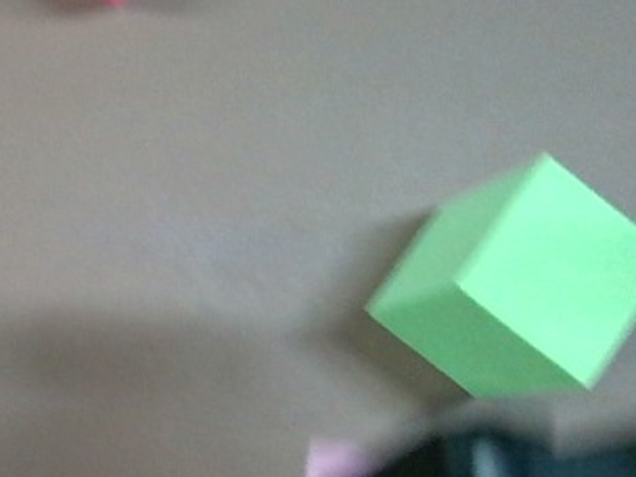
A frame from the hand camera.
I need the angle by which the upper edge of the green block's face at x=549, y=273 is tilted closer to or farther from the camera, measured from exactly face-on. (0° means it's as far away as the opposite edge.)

Farther by 14 degrees.

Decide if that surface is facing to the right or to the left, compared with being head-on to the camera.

Right.

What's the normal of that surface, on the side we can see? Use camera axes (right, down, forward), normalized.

(0.46, -0.24, -0.85)

